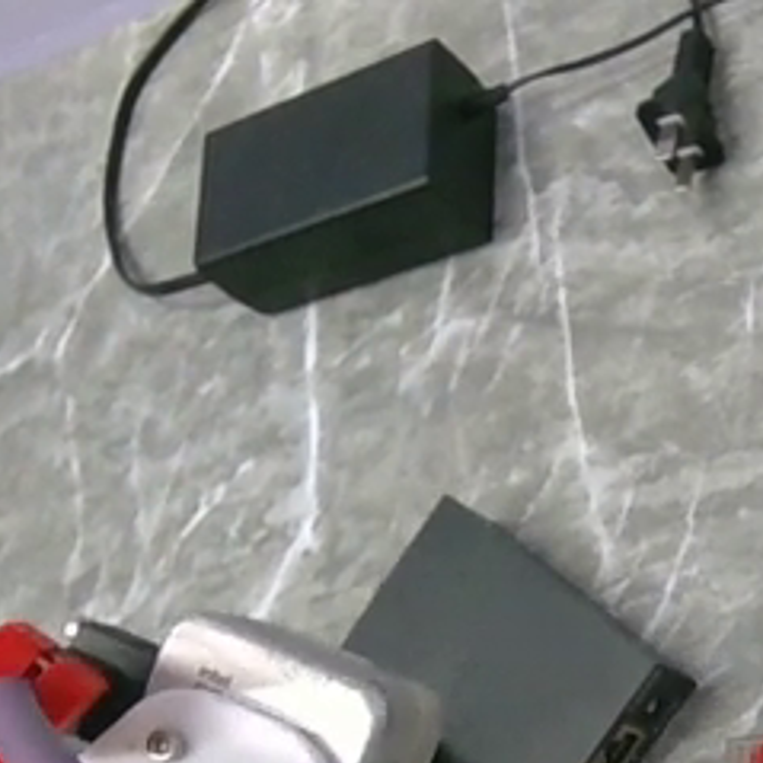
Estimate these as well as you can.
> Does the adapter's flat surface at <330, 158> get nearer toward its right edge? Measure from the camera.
yes
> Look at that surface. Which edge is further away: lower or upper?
upper
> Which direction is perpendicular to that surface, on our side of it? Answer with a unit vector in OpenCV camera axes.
[-0.64, -0.39, -0.67]
